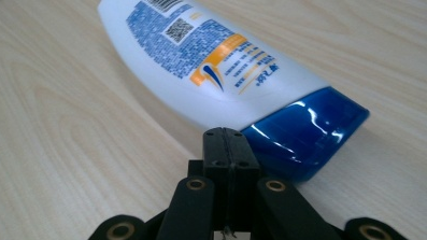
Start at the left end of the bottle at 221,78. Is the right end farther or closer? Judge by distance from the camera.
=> Closer
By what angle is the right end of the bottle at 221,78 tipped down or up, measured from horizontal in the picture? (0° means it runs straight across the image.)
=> 31 degrees down
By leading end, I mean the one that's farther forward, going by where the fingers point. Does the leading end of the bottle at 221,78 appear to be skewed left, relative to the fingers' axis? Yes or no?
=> Yes
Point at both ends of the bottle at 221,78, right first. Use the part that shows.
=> 340,150 and 99,4
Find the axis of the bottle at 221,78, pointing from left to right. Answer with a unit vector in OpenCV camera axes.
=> [0.79, 0.54, -0.29]
